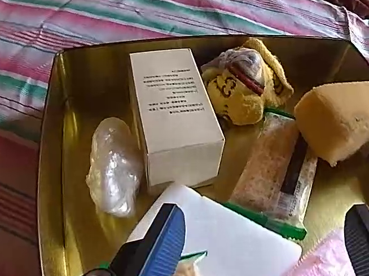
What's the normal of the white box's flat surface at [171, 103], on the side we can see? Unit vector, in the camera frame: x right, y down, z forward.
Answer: x=0.07, y=-0.61, z=-0.79
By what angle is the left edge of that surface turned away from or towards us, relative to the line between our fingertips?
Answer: Towards by 13°.
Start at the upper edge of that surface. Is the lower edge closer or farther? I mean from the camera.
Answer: Closer.
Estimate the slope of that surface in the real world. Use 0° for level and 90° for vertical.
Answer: 0°.
